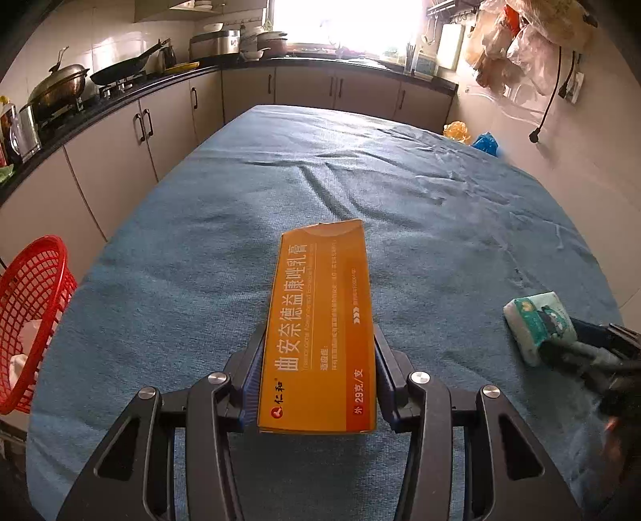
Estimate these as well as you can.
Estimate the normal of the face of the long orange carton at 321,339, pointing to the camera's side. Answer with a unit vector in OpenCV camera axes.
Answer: x=-0.11, y=-0.60, z=-0.80
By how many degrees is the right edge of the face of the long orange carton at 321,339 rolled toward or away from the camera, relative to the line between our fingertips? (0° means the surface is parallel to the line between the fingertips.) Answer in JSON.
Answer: {"direction": "toward", "degrees": 7}
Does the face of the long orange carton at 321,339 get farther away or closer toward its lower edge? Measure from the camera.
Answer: Closer.
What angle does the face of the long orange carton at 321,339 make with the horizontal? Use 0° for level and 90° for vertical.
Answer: 13 degrees.
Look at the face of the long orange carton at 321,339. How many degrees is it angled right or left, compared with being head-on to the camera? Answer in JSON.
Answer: {"direction": "left", "degrees": 6}
